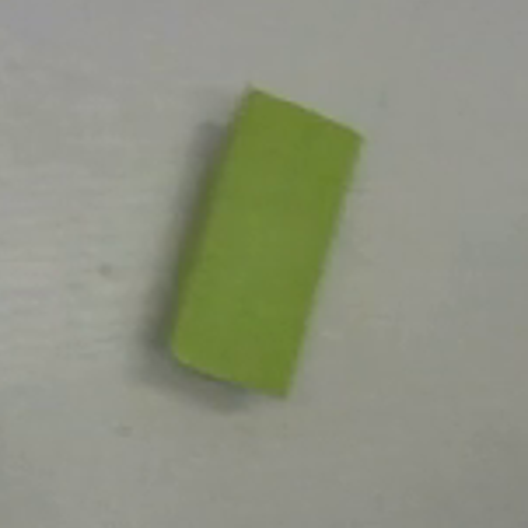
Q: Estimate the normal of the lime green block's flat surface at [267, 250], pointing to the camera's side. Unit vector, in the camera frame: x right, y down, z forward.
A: (0.31, -0.14, -0.94)
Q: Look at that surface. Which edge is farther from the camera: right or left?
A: Right
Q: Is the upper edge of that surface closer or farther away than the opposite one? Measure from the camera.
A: Farther away
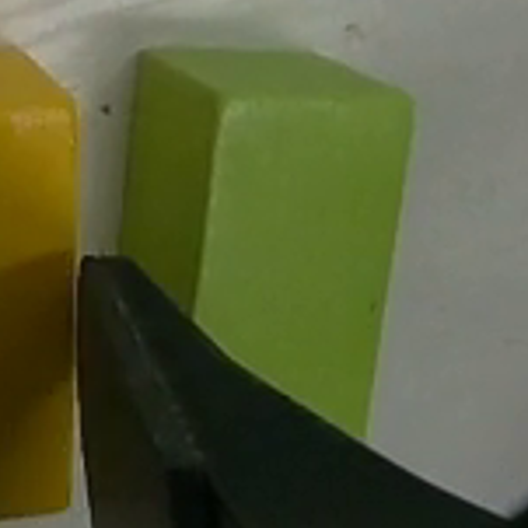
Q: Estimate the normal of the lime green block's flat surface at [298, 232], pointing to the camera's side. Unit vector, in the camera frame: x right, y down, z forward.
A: (0.37, 0.29, -0.88)
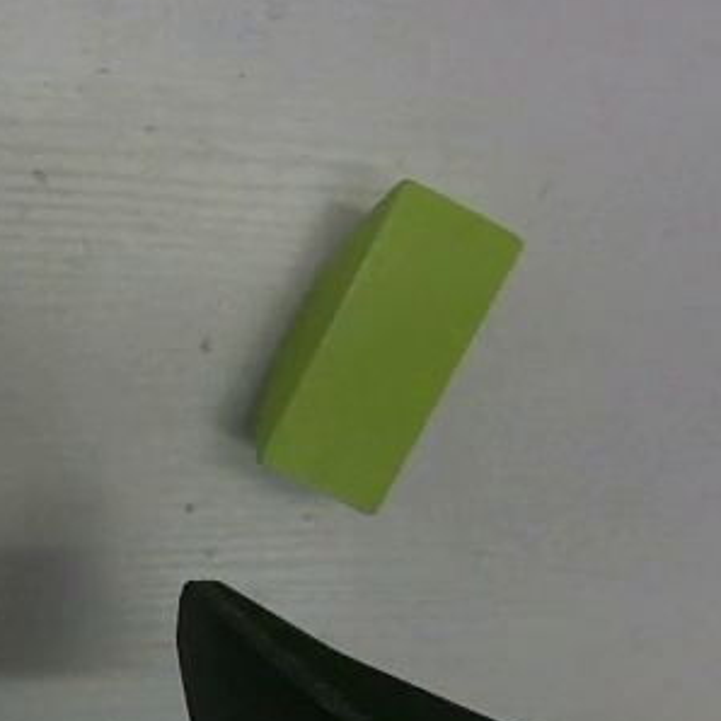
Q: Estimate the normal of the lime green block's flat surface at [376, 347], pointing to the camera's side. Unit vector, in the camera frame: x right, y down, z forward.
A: (0.42, 0.08, -0.90)
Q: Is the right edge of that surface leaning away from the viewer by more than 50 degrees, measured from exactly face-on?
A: No
